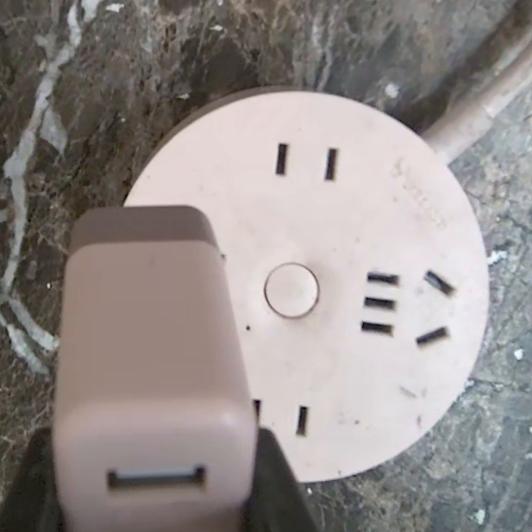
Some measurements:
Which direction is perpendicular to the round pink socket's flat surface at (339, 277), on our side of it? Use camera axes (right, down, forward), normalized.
[0.09, 0.30, -0.95]
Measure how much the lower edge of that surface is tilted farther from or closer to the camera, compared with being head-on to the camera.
Farther by 18°
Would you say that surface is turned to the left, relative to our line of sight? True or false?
False
